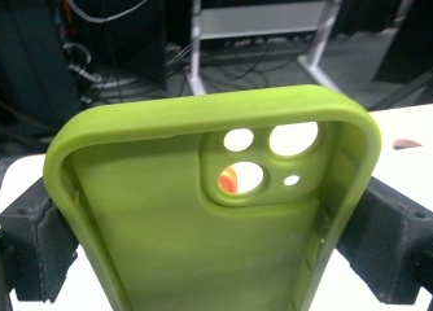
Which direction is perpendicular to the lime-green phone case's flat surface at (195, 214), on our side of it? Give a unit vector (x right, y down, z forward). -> x=0.17, y=0.52, z=-0.84
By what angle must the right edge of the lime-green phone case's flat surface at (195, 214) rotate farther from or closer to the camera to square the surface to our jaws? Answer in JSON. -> {"turn": "closer", "degrees": 3}
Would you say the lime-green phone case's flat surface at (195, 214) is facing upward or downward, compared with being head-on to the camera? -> down
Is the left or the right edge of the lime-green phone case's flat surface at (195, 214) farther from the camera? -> right
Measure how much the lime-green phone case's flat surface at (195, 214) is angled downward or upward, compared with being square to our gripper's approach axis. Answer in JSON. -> {"direction": "down", "degrees": 14}
